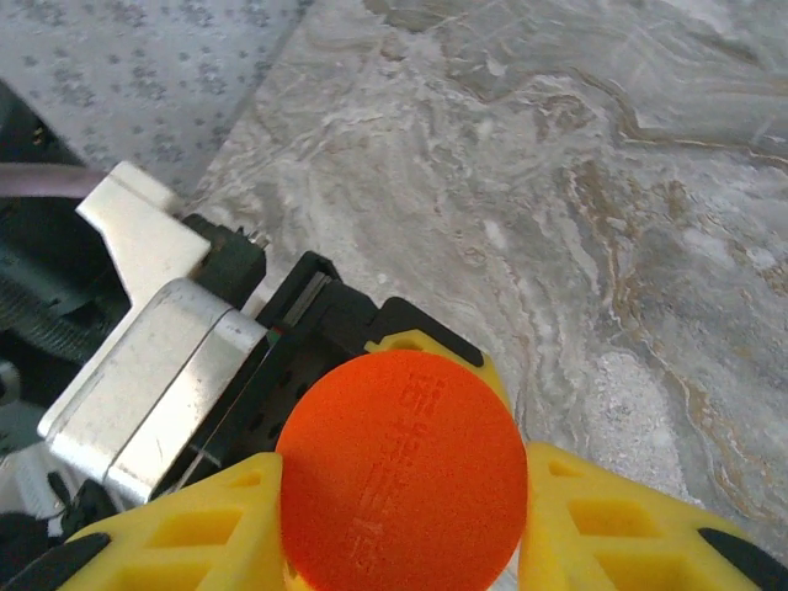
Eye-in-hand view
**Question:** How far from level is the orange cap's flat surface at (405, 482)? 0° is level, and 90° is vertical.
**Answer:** 28 degrees

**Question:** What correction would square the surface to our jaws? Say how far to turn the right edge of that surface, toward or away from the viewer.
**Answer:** 0 degrees

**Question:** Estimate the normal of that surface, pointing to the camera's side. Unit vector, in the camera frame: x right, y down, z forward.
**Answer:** (-0.01, -0.36, -0.93)

